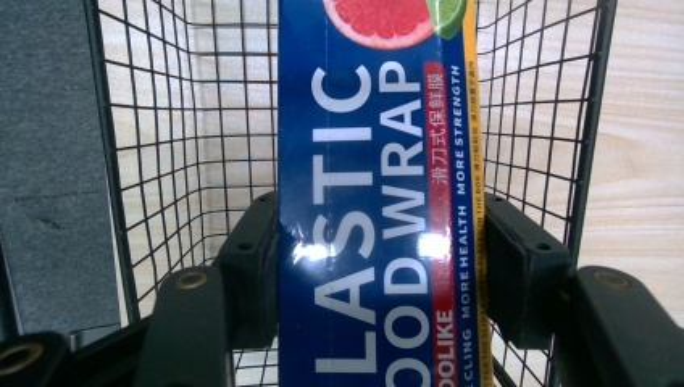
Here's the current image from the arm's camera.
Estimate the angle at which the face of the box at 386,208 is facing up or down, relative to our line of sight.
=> 0 degrees
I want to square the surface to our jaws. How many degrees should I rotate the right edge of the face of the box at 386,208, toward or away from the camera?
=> turn it away from the camera by 1 degree
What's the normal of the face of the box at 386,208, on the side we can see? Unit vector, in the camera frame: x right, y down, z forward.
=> (-0.03, -0.05, -1.00)
